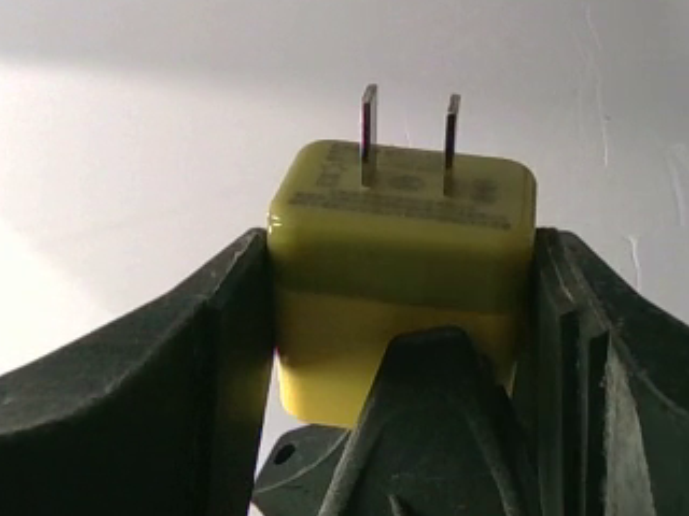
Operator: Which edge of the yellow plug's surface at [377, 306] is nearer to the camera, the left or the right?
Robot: the right edge
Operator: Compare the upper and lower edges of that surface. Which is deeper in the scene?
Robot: the lower edge
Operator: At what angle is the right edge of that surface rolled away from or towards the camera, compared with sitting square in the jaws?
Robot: towards the camera by 5 degrees
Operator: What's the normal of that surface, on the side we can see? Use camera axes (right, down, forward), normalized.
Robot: (-0.17, 0.58, -0.80)
